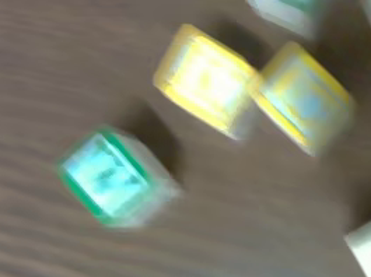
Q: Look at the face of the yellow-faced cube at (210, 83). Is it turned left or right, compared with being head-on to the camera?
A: Left.
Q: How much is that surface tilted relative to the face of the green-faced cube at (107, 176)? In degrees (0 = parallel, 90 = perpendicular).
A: 1 degree.
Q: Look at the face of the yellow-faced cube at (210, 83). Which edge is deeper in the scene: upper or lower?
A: The upper edge.
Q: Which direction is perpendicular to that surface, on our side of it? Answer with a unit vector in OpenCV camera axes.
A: [-0.28, -0.14, -0.95]
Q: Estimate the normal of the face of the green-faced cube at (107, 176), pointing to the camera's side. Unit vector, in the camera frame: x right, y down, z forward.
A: [-0.30, -0.14, -0.94]
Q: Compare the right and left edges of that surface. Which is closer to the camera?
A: The right edge.
